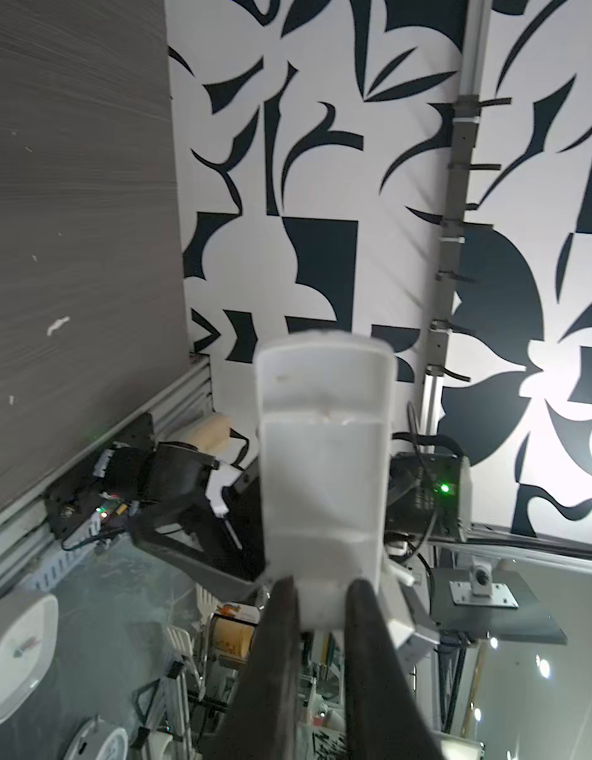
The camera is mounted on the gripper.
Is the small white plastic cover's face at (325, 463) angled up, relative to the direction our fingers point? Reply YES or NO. YES
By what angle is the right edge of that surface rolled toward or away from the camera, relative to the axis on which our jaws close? toward by 3°
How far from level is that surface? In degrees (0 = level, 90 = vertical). 80°
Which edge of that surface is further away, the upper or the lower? lower
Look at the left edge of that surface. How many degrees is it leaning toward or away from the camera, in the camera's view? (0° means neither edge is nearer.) away by 2°
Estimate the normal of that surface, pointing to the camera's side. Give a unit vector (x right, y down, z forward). [-0.09, 0.33, -0.94]
